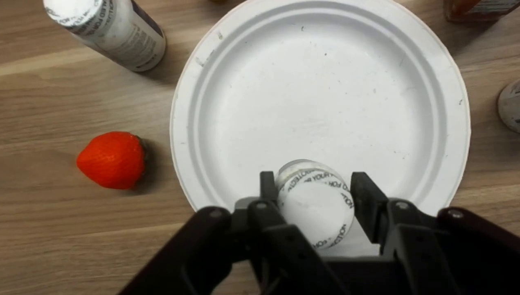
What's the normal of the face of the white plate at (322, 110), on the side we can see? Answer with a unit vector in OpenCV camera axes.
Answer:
[-0.10, -0.03, -0.99]
